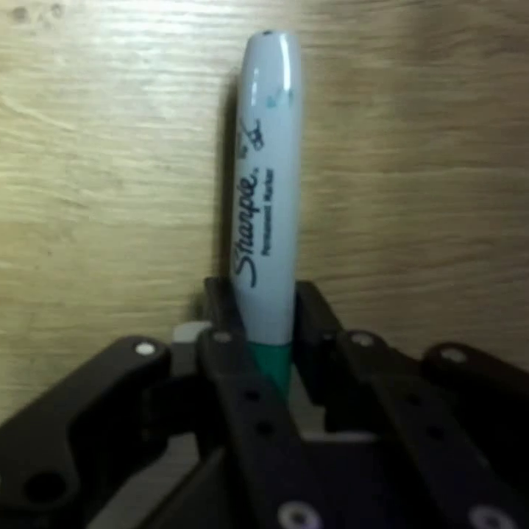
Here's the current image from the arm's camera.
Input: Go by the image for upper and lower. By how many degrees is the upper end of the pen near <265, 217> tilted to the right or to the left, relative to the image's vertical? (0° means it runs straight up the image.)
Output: right by 1°
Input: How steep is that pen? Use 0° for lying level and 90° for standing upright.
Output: 6°
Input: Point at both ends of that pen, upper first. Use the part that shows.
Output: <268, 31> and <263, 391>
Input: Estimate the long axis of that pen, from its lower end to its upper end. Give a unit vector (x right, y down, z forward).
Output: x=0.01, y=-0.99, z=-0.11
